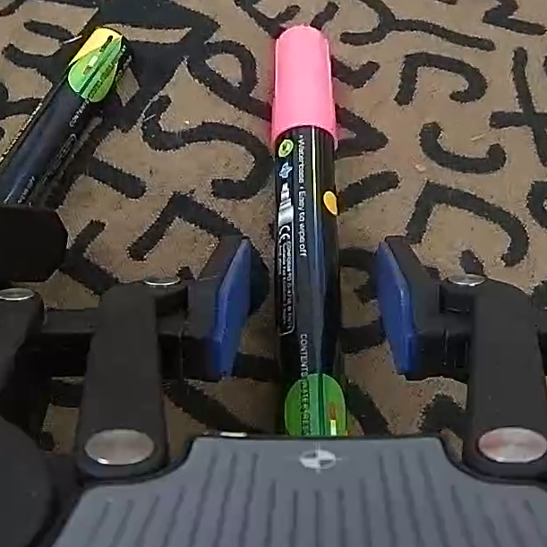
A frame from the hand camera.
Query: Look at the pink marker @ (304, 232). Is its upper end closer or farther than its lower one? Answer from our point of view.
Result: farther
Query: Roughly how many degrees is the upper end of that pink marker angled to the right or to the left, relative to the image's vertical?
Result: left by 2°
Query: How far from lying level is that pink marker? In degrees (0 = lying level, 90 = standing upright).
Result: 0°
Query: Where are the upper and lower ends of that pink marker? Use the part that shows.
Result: (299, 26) and (311, 437)
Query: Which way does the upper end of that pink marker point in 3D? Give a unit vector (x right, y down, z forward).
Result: [0.00, -0.90, 0.44]
